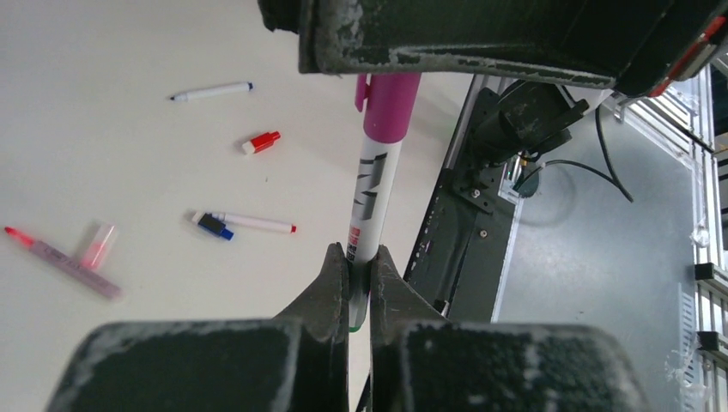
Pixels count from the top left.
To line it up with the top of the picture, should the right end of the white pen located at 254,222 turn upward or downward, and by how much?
Turn it up by 10°.
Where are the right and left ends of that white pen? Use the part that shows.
296,229 and 209,215
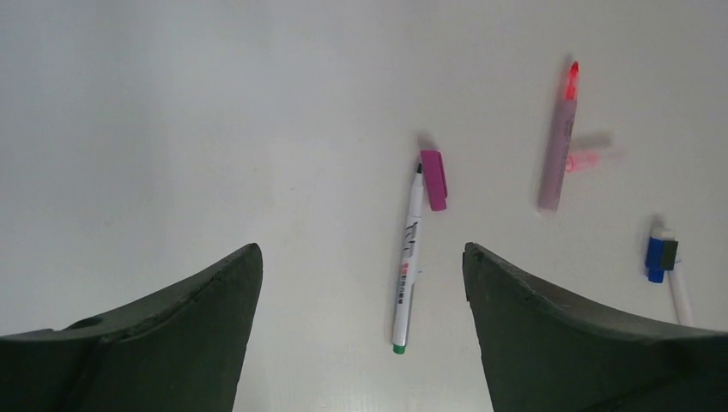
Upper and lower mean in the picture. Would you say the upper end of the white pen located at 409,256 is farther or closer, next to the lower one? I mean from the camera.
Closer.
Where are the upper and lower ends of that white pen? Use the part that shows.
420,164 and 398,354
